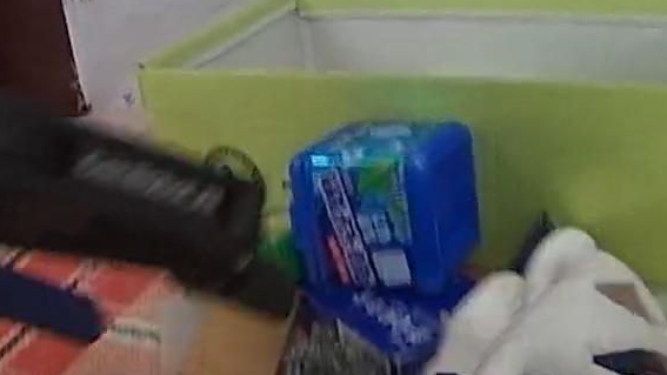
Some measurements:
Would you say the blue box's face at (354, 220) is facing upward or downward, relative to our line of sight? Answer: down
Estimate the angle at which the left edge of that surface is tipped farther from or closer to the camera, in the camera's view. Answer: farther by 27 deg
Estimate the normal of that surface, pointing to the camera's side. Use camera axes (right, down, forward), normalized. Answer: (-0.44, 0.30, -0.85)
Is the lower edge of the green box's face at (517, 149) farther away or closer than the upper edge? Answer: farther away
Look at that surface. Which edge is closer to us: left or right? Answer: right
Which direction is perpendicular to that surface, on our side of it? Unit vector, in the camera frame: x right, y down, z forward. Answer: (-0.44, 0.46, -0.78)
